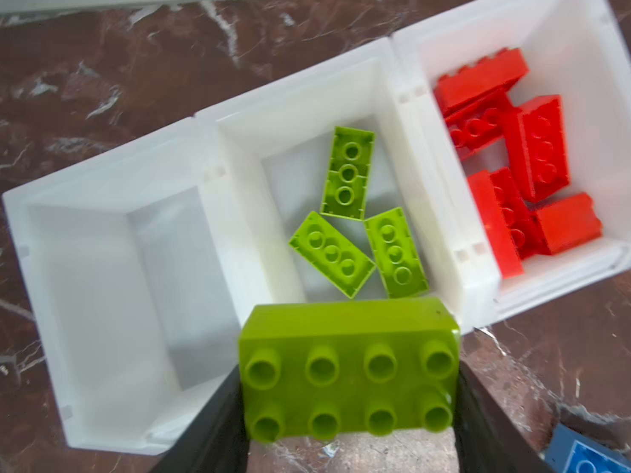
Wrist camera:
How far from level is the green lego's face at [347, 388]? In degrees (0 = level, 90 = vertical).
12 deg

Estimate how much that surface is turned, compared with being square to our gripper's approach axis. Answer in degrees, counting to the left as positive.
-2

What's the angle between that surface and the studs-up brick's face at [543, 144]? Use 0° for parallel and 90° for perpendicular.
14 deg

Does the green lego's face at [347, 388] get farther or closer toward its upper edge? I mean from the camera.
Closer

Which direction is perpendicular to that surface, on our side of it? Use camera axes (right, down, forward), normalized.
[-0.07, 0.20, -0.98]

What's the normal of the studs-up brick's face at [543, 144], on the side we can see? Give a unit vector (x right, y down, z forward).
[-0.04, 0.43, -0.90]

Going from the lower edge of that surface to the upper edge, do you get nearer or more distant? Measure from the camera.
Nearer

